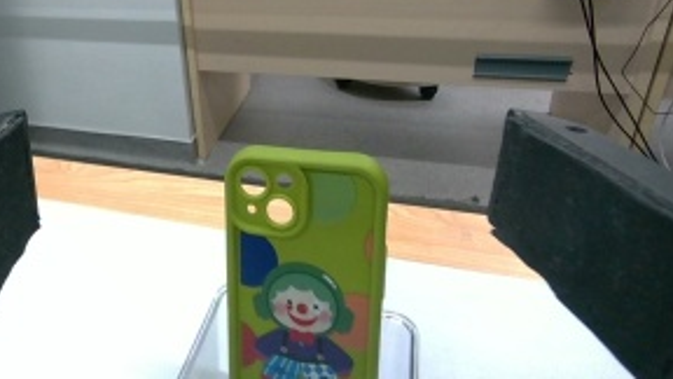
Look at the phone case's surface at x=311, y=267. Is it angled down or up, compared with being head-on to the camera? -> down
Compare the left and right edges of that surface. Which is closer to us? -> right
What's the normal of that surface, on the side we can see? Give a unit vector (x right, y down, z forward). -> (-0.12, 0.39, -0.91)
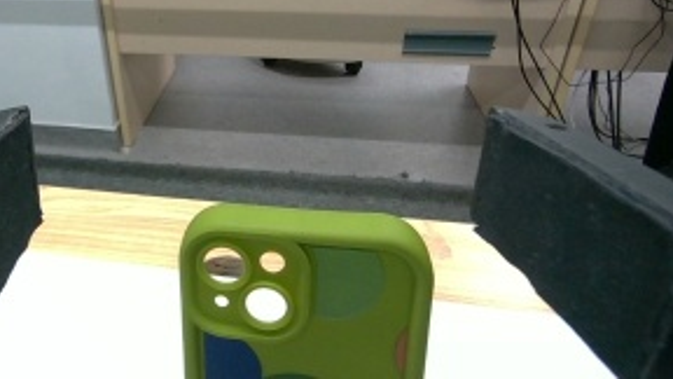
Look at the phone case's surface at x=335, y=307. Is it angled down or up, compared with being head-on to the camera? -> down
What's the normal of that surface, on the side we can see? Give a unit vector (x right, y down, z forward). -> (0.06, 0.43, -0.90)
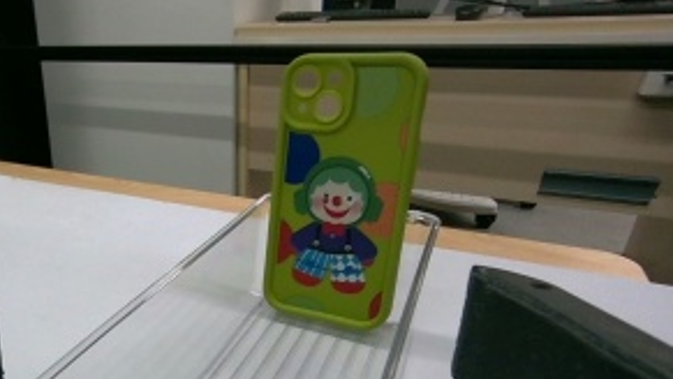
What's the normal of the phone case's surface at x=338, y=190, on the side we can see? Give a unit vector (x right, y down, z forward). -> (-0.22, 0.11, -0.97)
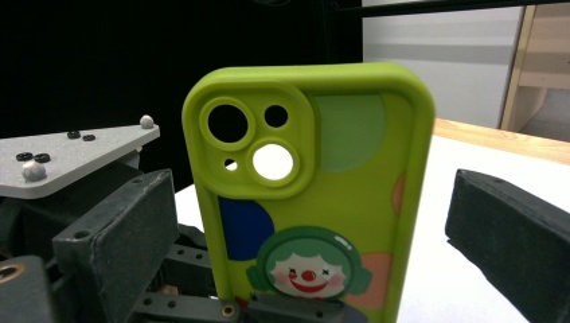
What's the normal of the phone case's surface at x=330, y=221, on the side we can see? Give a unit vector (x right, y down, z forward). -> (-0.12, 0.42, -0.90)
